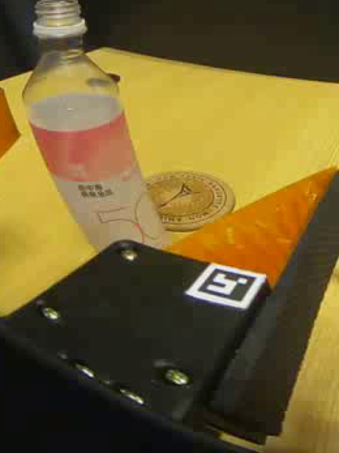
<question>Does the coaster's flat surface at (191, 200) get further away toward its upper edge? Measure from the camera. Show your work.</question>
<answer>Normal (right, down, forward): x=-0.19, y=-0.73, z=-0.65
Result: yes</answer>
